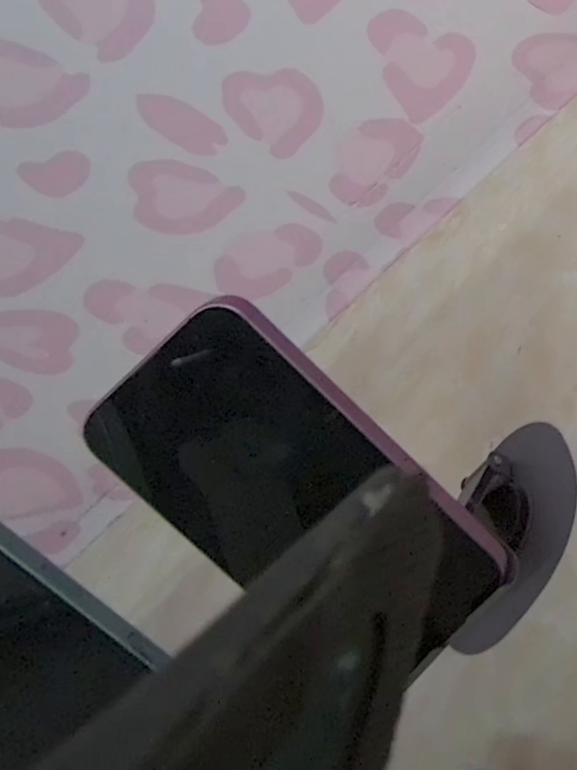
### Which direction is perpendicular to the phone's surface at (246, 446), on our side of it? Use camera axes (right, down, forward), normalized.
[-0.40, 0.42, -0.82]

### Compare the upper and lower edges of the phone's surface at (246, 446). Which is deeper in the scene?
the lower edge

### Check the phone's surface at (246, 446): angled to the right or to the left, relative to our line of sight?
to the left

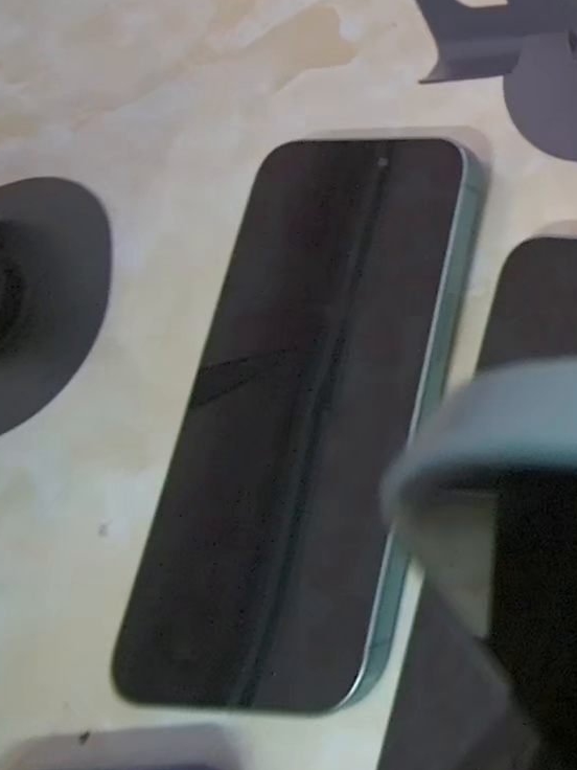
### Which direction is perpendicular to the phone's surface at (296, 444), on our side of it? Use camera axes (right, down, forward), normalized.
[-0.70, -0.17, -0.69]

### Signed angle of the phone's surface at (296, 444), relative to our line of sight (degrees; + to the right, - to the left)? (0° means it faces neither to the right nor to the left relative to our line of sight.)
-44

